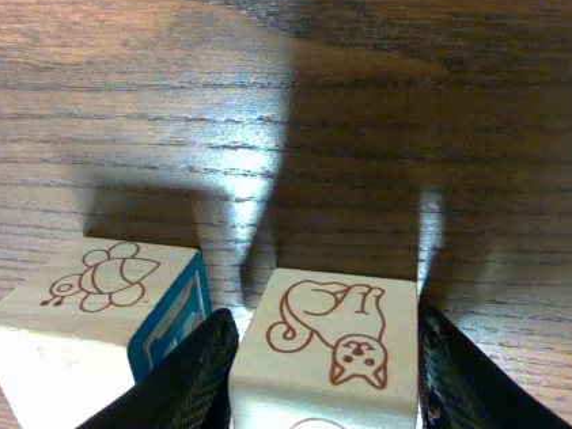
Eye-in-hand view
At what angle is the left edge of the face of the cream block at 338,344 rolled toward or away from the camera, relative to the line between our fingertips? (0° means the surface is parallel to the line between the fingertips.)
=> 1° away.
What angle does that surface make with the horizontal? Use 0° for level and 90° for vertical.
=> 89°.
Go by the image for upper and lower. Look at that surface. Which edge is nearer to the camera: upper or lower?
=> Lower.
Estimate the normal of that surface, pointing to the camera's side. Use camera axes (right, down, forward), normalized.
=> [-0.05, -0.85, -0.52]
